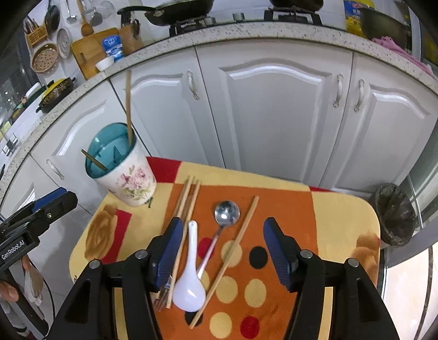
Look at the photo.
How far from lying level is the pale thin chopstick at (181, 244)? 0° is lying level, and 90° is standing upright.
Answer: 0°
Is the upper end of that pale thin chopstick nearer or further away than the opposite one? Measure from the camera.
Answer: further away
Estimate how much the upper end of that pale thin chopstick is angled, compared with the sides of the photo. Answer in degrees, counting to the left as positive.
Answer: -14
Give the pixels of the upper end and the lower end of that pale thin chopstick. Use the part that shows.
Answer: (199, 179) and (167, 308)
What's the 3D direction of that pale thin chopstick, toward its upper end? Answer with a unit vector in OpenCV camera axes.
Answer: (0.16, -0.75, 0.64)
